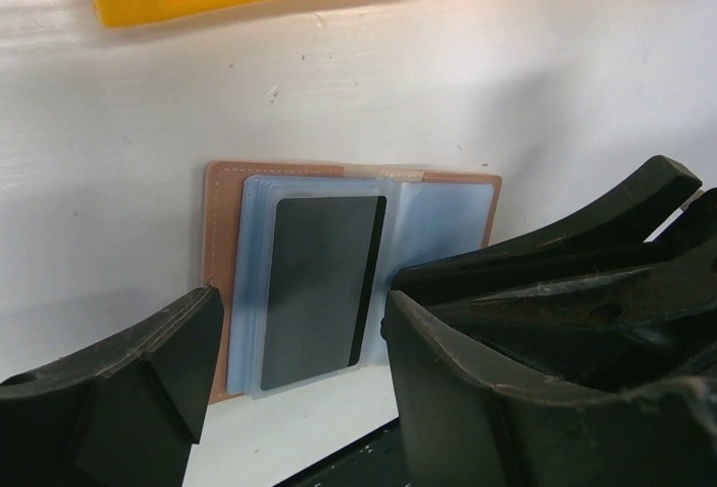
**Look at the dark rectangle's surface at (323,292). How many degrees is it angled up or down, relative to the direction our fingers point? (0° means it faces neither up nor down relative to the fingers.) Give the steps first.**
Normal (right, down, forward): x=0.56, y=0.33, z=-0.76
Fingers: x=-0.05, y=-0.77, z=0.64
Result: Up by 28°.

